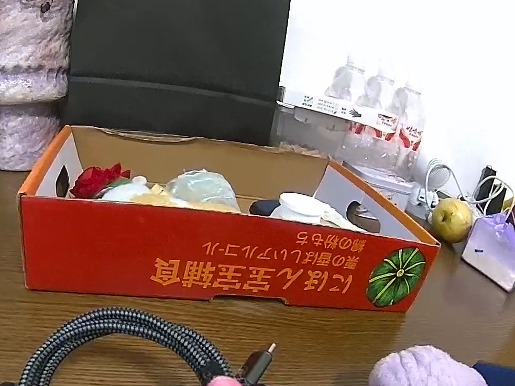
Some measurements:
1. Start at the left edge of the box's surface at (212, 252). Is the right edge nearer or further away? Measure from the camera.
Further away
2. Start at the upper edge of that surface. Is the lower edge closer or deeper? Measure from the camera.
Deeper
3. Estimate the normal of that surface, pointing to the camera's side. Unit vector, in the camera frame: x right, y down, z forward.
(0.28, 0.40, -0.87)
